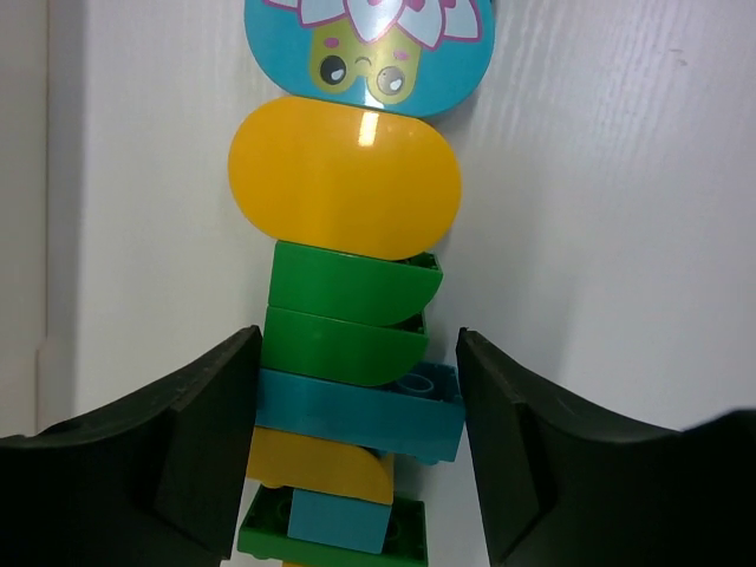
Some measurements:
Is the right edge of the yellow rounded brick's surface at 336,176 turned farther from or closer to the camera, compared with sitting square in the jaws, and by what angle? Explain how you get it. Normal (right, down, forward): [-0.07, 0.25, -0.97]
Line between the fingertips: [1.00, -0.01, -0.01]
Result: 4° closer to the camera
